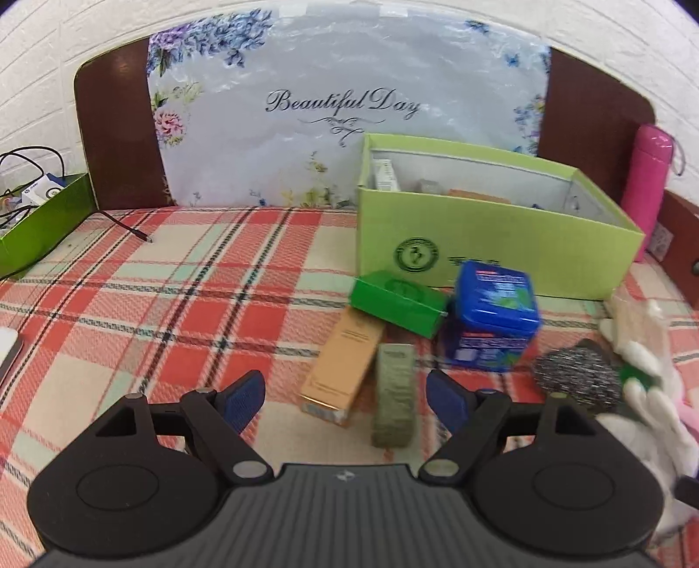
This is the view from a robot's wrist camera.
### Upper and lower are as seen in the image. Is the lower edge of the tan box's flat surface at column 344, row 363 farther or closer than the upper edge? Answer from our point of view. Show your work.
Normal (right, down, forward): x=0.05, y=-0.75, z=-0.66
Result: Closer.

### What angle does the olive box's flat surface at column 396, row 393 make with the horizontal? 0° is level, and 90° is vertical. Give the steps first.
Normal (right, down, forward): x=0.02, y=-0.74, z=-0.67
Up: x=0.03, y=-0.76, z=-0.65
Result: 2°.

